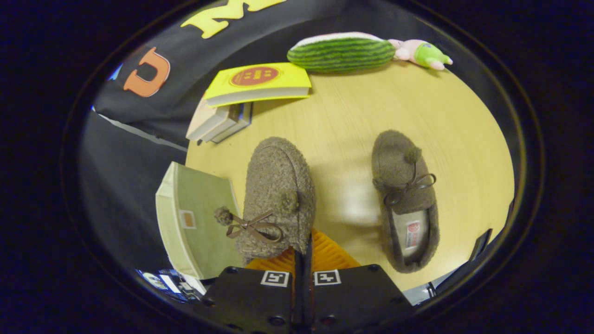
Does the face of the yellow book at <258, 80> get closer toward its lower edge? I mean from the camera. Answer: Yep
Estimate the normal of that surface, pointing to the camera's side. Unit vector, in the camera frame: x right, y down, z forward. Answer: x=0.07, y=-0.37, z=-0.93
